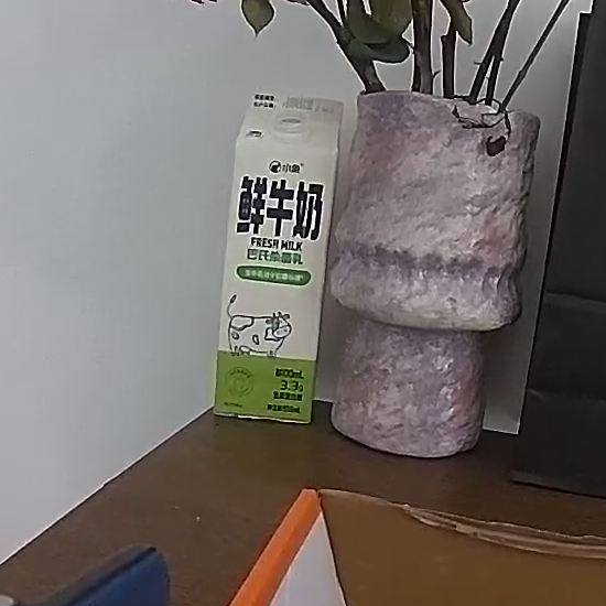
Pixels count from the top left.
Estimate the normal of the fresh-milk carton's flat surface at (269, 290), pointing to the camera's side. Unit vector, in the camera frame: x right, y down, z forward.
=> [-0.07, 0.17, -0.98]
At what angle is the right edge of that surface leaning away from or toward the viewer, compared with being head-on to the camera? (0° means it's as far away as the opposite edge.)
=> toward by 6 degrees
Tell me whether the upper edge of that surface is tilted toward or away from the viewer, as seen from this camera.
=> toward
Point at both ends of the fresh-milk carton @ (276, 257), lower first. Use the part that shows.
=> (265, 419) and (292, 96)
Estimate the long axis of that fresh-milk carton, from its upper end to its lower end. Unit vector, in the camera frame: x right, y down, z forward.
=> [-0.08, 0.98, 0.17]
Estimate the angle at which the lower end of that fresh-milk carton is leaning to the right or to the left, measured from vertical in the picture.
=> left by 5 degrees
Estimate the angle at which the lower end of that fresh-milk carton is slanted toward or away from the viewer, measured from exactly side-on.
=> away by 7 degrees
